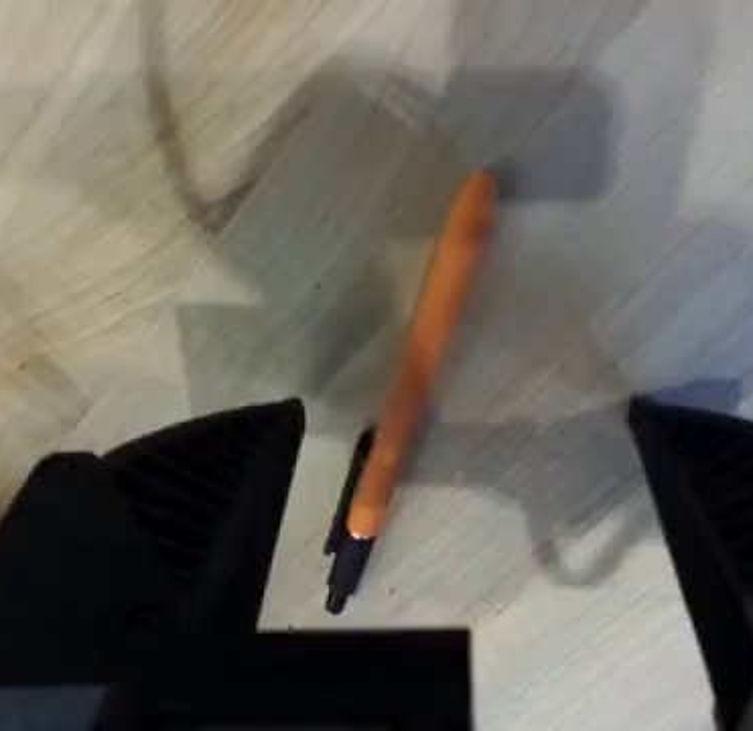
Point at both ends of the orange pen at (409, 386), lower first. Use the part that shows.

(327, 609) and (488, 172)

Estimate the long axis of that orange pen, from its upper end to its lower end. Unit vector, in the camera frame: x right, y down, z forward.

[-0.29, 0.86, 0.41]

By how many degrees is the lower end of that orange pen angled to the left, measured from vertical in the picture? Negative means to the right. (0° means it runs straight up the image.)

20

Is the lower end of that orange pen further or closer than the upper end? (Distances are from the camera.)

Further.

